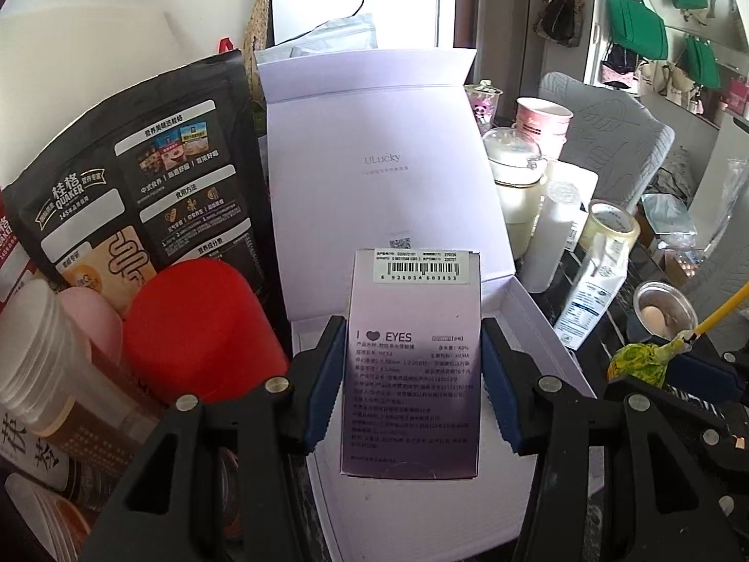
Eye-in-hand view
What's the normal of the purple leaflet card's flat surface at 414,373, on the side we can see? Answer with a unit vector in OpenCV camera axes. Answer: (-0.09, -0.28, -0.96)
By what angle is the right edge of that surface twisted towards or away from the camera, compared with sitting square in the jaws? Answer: 0°.
